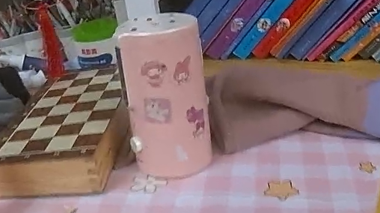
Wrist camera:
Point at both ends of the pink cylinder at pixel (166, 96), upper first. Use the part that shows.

(155, 14) and (176, 177)

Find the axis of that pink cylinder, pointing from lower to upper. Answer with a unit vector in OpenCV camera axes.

[-0.09, -0.91, -0.40]

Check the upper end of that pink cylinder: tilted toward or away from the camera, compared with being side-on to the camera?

Toward the camera

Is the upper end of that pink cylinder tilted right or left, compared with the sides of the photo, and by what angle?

Left by 7°

